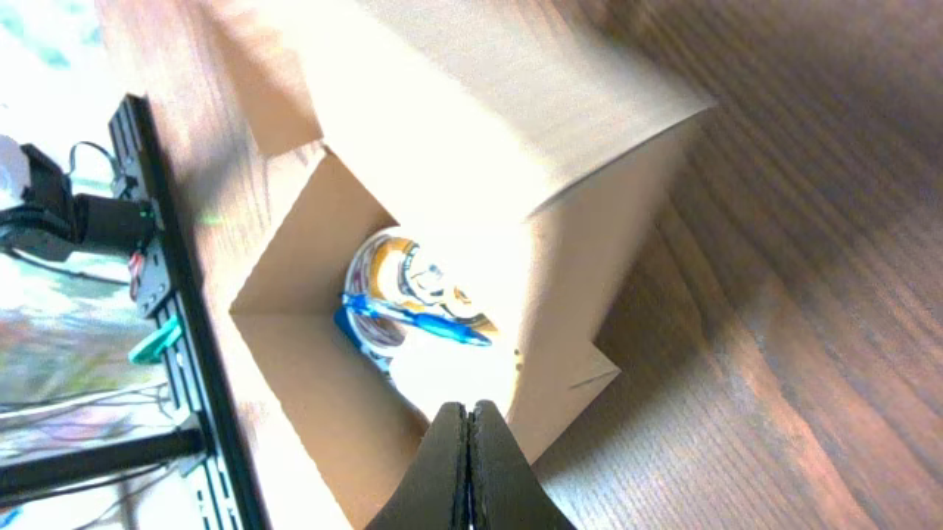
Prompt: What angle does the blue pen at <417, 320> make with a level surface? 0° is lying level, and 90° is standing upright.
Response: 4°

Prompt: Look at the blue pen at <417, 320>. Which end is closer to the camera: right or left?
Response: right

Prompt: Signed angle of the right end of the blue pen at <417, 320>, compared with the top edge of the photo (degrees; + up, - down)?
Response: -16

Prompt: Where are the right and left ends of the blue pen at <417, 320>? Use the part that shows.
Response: <491, 341> and <341, 298>

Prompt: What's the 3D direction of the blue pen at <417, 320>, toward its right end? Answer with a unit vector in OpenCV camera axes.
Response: x=0.87, y=0.18, z=-0.46

